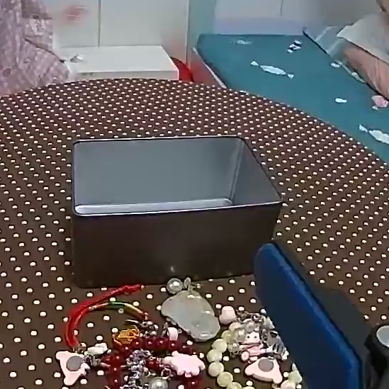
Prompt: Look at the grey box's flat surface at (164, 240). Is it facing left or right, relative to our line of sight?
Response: Right

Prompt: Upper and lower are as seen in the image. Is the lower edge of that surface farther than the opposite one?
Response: Yes

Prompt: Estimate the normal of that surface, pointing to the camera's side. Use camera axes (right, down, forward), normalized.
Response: [0.25, 0.59, -0.77]

